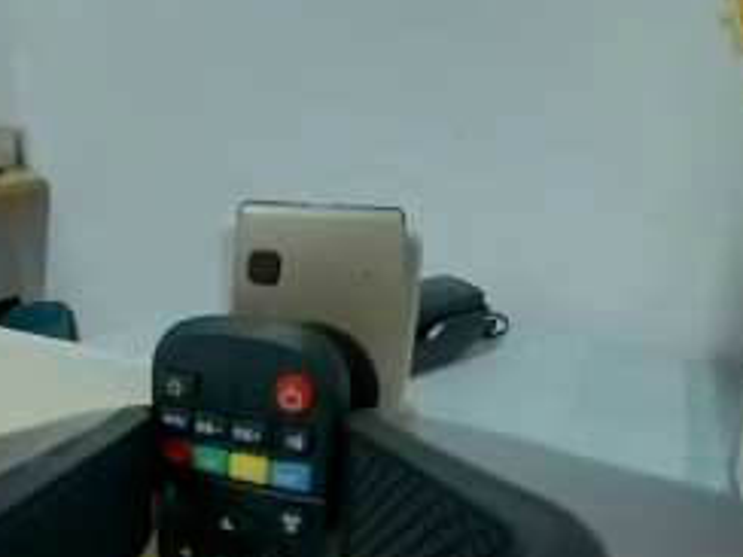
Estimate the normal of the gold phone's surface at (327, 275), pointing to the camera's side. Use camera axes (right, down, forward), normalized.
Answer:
(0.04, 0.13, -0.99)
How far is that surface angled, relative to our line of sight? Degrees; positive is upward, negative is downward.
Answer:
-7
